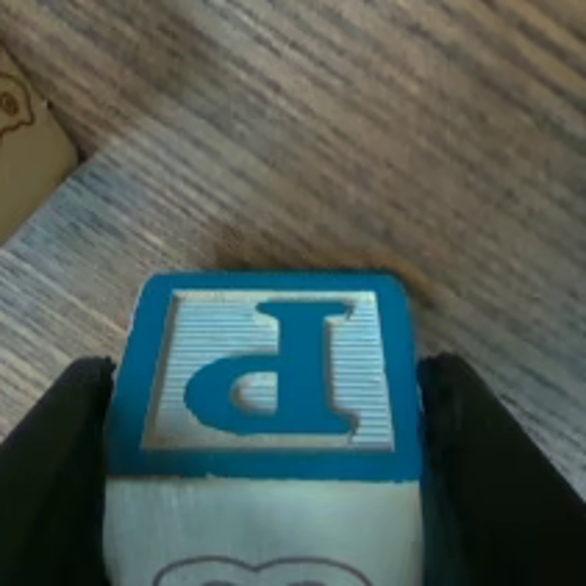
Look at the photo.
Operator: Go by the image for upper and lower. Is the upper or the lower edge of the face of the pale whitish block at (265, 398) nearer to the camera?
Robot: lower
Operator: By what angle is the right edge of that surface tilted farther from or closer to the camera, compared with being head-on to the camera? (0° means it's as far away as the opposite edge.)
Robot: 2 degrees closer
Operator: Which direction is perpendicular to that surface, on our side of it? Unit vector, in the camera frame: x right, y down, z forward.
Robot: (0.00, -0.81, -0.59)
